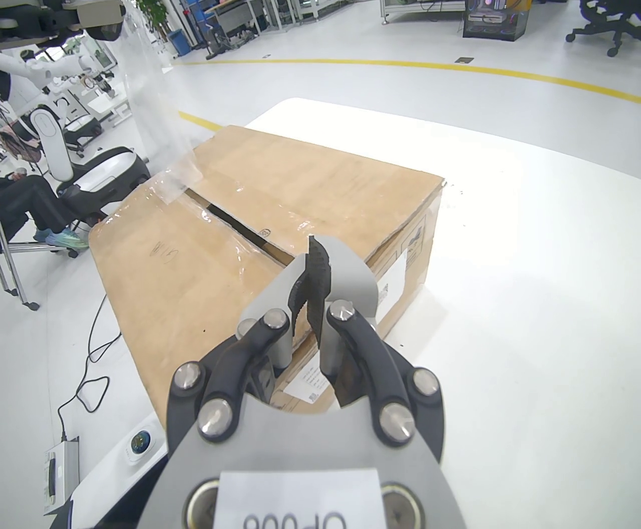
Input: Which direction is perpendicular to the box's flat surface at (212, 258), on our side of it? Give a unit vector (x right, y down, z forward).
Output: x=-0.25, y=-0.51, z=-0.82
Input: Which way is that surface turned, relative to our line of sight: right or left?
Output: Left.
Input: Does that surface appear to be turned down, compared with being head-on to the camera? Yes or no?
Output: No.
